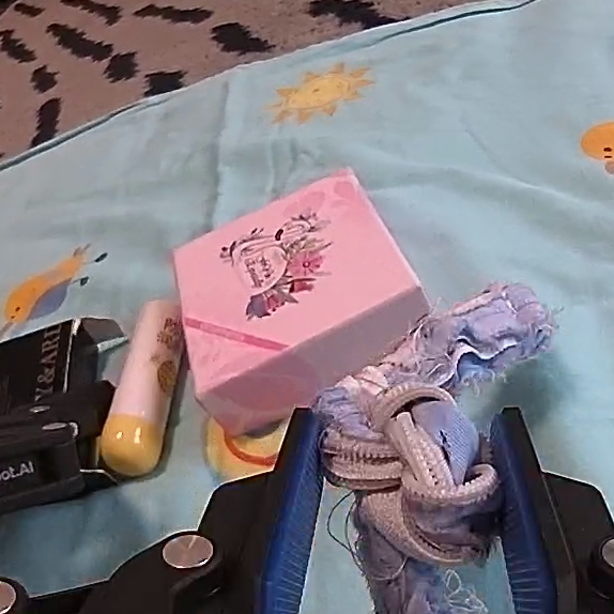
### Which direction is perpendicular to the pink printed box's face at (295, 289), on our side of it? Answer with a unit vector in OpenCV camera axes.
x=-0.37, y=-0.63, z=-0.68

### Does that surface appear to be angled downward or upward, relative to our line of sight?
Up

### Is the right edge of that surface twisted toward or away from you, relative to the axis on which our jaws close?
Toward

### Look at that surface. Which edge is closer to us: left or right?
Right

